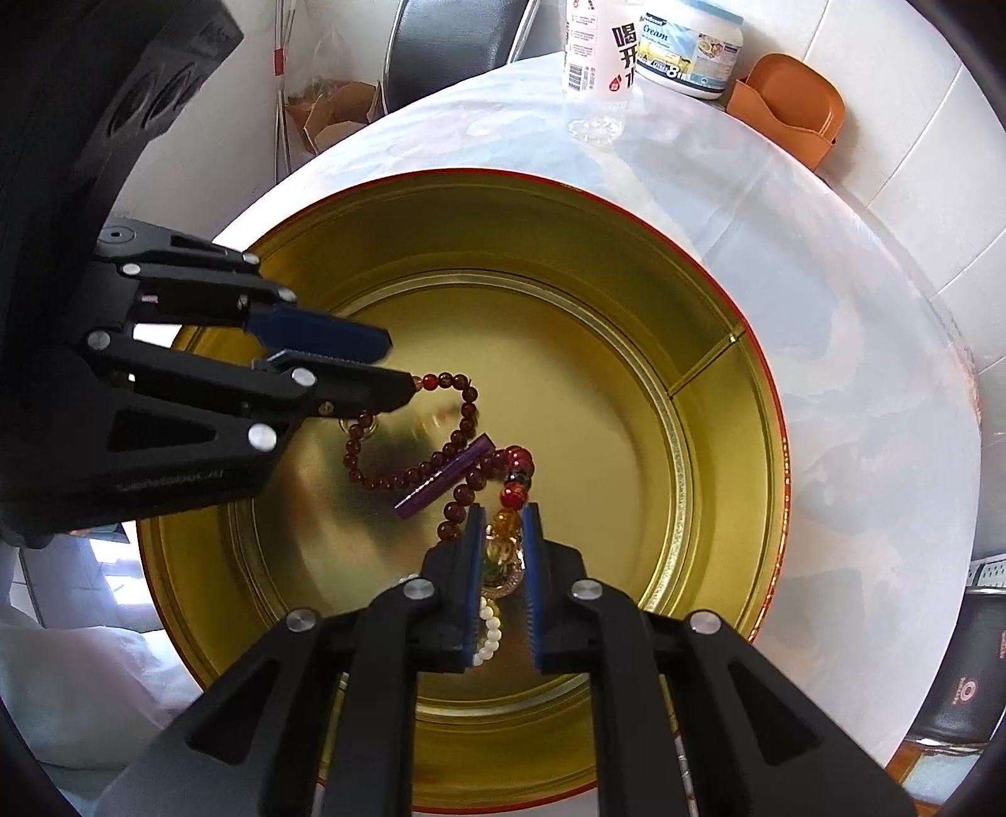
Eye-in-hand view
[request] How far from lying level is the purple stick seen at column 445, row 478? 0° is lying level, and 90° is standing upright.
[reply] 5 deg
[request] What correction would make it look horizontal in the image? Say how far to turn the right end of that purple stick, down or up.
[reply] turn it down by 39 deg
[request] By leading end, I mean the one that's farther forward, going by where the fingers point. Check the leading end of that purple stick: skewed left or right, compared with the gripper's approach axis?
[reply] right
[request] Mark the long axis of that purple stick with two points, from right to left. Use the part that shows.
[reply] column 491, row 440 and column 398, row 516
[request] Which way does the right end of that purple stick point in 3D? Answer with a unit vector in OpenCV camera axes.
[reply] [0.77, -0.62, 0.14]
